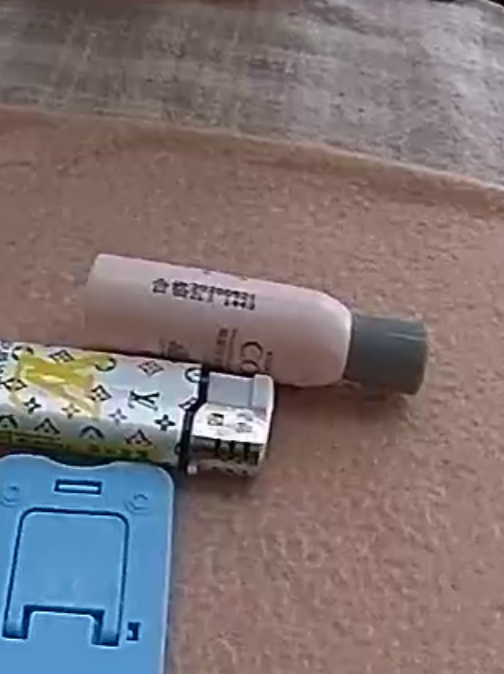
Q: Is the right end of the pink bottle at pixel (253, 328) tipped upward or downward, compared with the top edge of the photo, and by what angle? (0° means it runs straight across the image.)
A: 13° down
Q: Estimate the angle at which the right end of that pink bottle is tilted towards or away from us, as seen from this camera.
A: 5° away
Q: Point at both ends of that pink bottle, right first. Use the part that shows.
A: (426, 371) and (78, 290)
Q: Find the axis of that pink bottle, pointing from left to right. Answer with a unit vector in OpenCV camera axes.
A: [0.97, 0.22, 0.09]
